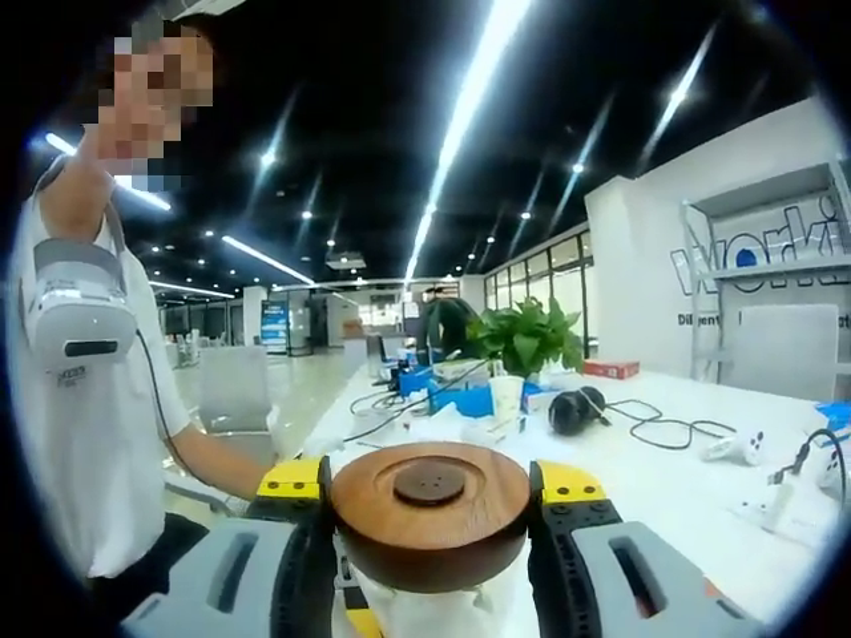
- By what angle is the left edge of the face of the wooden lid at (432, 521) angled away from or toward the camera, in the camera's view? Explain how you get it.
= Normal (right, down, forward): [-0.02, -0.99, -0.13]
Result: Away by 2 degrees
